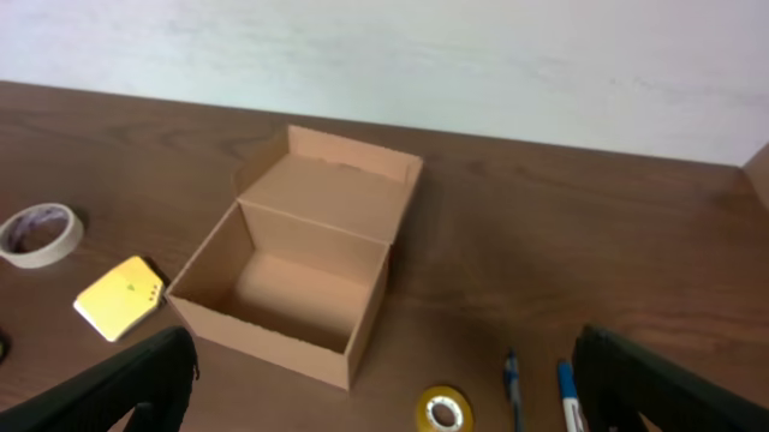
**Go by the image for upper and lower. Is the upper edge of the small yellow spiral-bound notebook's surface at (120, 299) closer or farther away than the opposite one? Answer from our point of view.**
farther away

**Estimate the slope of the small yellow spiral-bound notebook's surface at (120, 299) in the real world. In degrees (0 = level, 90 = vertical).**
3 degrees

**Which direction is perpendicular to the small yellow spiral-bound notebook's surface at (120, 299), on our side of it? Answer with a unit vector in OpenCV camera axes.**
x=0.04, y=-0.58, z=-0.81

